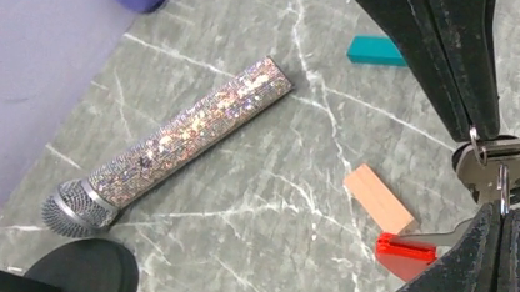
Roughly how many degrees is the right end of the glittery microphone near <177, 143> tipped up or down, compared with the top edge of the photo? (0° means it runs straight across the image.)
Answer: 35° up
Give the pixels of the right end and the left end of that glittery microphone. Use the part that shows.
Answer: <281, 71> and <52, 229>
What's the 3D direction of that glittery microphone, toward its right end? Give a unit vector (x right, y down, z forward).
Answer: (0.78, -0.63, -0.06)
